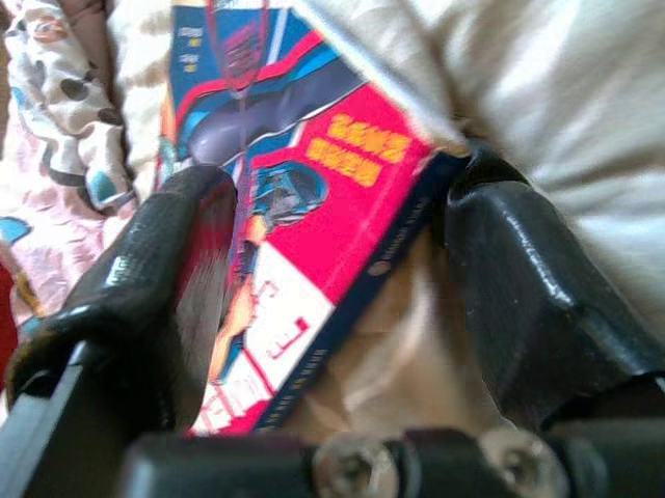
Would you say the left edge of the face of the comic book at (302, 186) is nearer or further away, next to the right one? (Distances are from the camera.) further away
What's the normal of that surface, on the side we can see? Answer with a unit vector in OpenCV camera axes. x=-0.77, y=-0.01, z=-0.64
